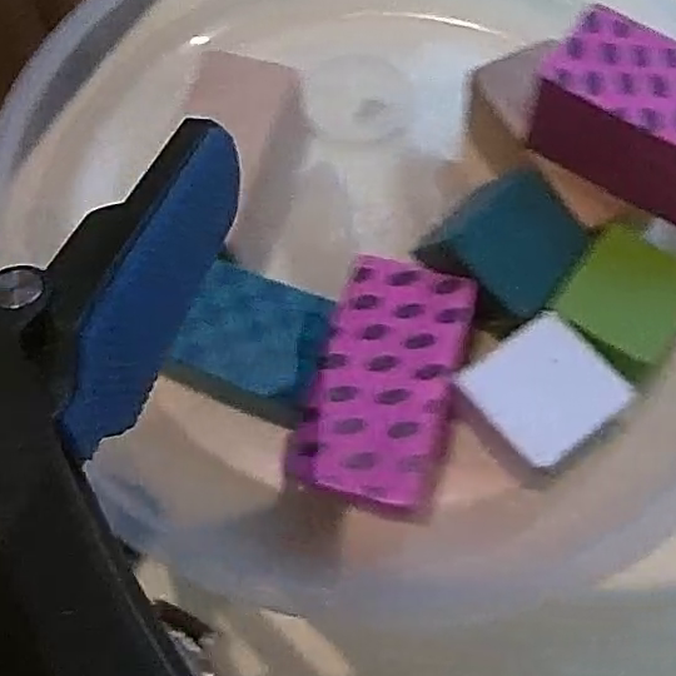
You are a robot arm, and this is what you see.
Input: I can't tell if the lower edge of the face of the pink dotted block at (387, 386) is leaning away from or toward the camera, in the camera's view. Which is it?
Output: Toward the camera.
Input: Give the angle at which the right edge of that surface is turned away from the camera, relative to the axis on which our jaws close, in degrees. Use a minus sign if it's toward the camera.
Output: 3
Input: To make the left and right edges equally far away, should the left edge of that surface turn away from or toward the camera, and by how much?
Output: Turn it 3° toward the camera.
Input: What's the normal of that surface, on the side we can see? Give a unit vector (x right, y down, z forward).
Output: [-0.10, -0.31, -0.94]
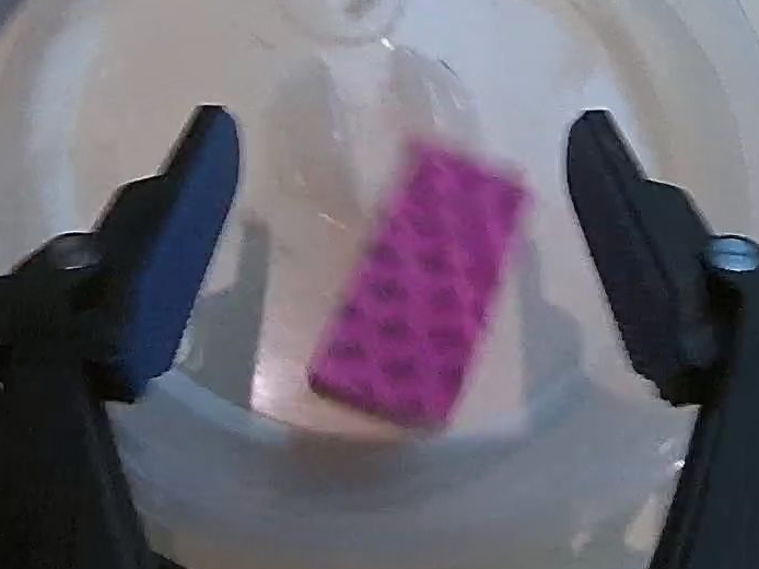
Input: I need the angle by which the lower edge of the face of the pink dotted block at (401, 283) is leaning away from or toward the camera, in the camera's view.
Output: 14° toward the camera.
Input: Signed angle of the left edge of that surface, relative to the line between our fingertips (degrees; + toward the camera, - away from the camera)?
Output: 7
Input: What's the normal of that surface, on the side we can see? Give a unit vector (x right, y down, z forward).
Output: [0.11, -0.24, -0.96]
